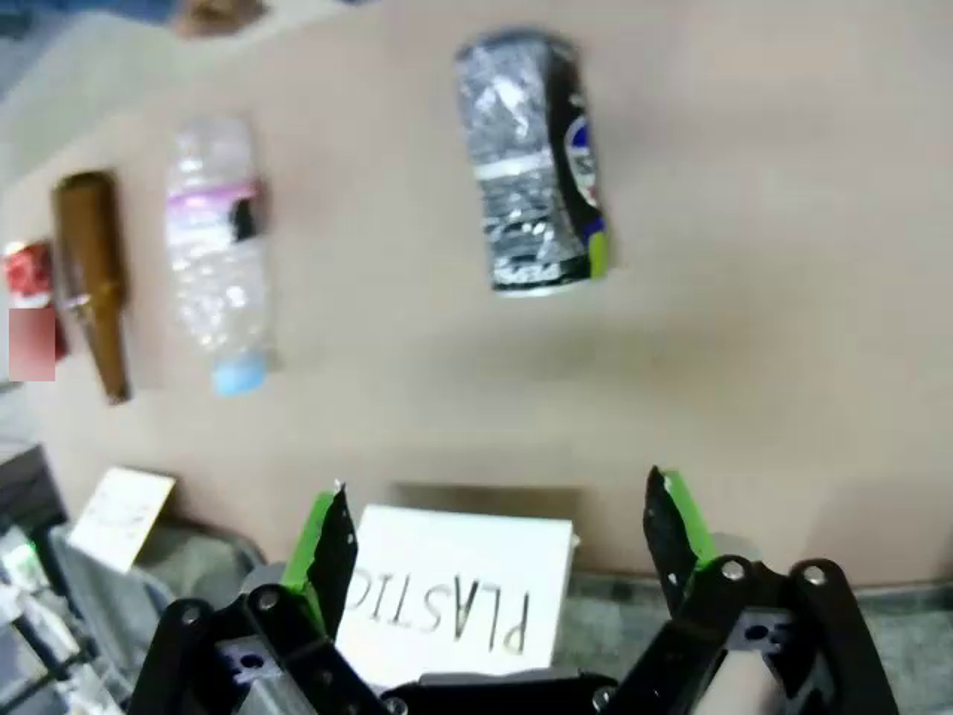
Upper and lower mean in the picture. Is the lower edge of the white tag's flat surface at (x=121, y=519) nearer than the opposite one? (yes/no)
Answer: yes
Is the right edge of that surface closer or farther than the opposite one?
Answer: closer
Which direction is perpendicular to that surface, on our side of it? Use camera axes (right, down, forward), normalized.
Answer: [-0.34, -0.68, -0.65]
